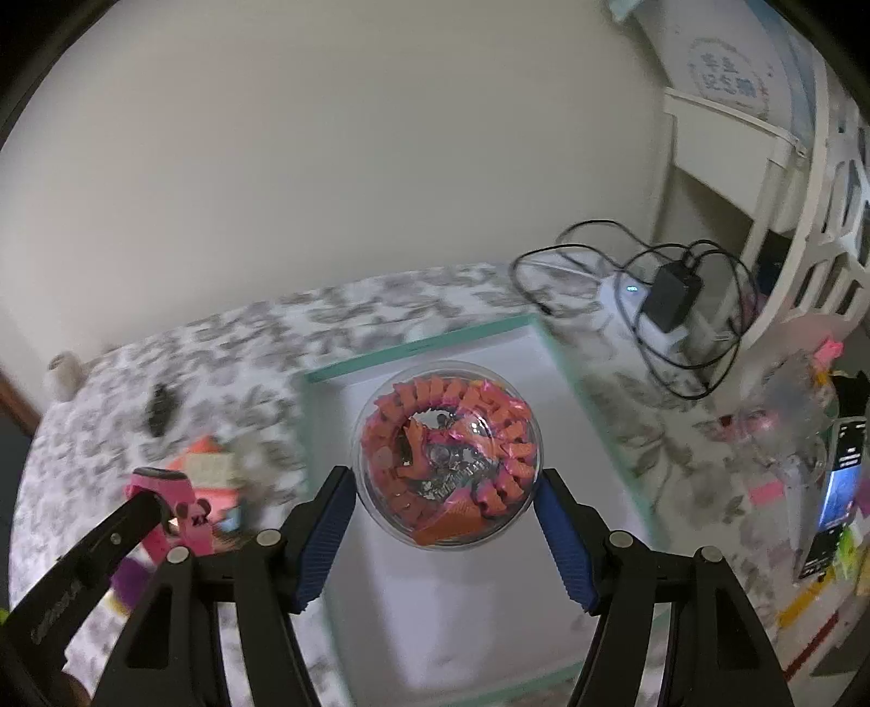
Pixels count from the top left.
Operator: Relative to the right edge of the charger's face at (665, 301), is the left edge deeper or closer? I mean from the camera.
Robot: Deeper.
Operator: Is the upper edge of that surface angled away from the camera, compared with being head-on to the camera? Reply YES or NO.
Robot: NO
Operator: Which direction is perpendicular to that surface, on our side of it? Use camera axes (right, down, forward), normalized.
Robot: [-0.88, 0.40, -0.24]
